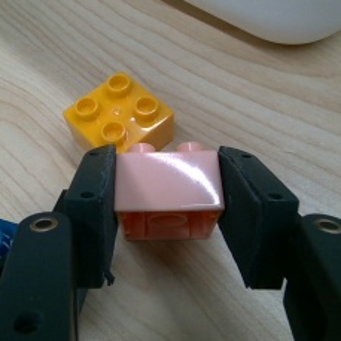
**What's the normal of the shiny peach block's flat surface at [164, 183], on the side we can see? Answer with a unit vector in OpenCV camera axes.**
(0.10, -0.51, -0.86)

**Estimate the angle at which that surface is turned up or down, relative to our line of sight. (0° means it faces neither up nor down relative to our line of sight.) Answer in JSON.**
{"direction": "up", "degrees": 28}

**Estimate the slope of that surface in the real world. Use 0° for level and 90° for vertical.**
7°

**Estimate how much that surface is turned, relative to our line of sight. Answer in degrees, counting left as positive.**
-5

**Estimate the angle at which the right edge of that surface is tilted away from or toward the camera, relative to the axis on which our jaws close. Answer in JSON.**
{"direction": "away", "degrees": 1}

